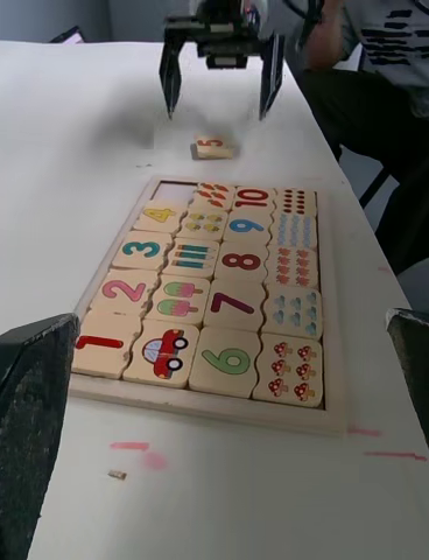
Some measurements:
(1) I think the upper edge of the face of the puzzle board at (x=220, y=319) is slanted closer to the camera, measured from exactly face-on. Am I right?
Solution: Nope
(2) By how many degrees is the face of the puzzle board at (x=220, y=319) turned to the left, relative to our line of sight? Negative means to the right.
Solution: -3
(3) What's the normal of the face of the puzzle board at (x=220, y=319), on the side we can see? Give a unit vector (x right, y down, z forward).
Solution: x=0.03, y=-0.78, z=-0.62
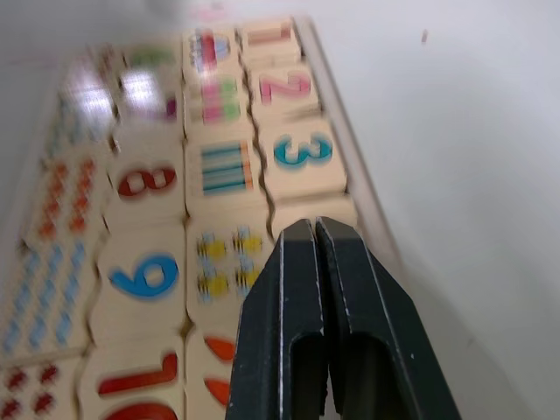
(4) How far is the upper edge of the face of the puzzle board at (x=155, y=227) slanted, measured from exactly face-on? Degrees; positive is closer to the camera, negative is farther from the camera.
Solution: -31
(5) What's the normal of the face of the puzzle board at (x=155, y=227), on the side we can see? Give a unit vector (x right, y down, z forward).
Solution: x=-0.08, y=-0.51, z=-0.86
